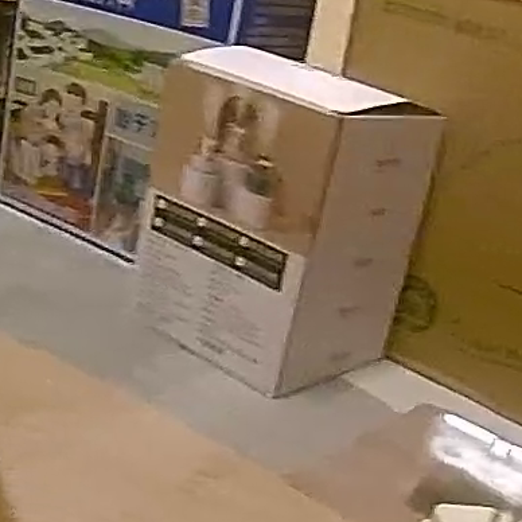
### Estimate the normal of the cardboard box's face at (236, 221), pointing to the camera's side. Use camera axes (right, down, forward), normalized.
(-0.59, 0.13, -0.80)

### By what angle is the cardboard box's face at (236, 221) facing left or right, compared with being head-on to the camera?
38° left

